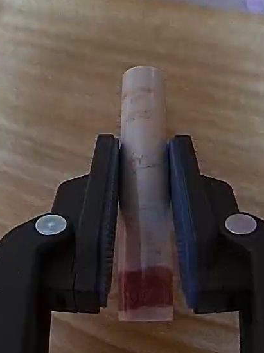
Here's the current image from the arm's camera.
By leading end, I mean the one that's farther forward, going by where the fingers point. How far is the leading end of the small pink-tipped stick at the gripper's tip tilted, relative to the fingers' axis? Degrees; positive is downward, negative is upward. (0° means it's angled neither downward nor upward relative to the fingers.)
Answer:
-36
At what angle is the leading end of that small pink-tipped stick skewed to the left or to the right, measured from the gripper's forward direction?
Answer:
left by 1°
